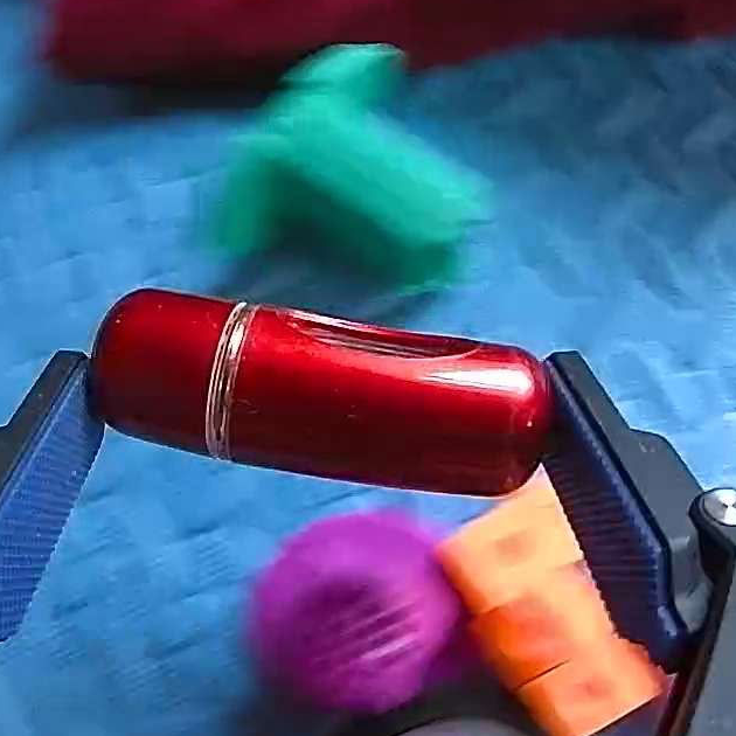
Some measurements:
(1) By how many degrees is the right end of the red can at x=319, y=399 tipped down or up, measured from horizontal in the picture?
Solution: 11° down
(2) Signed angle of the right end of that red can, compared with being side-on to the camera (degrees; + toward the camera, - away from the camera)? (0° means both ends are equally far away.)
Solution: 5
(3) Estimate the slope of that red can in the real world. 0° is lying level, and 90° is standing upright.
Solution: 7°
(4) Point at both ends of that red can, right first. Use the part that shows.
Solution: x=547, y=437 and x=93, y=345
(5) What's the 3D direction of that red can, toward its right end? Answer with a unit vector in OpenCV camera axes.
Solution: [0.98, 0.19, -0.03]
